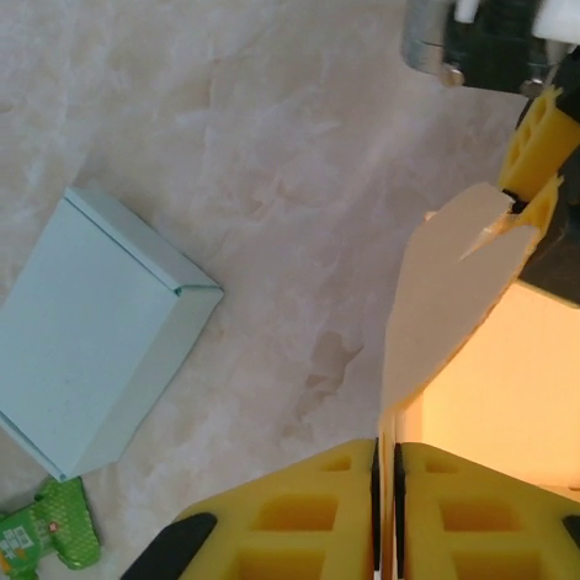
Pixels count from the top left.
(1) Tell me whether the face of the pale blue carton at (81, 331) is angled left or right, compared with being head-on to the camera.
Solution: Left
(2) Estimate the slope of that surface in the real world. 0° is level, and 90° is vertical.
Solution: 1°
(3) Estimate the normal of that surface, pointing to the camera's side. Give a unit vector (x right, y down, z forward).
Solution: x=-0.41, y=0.03, z=-0.91
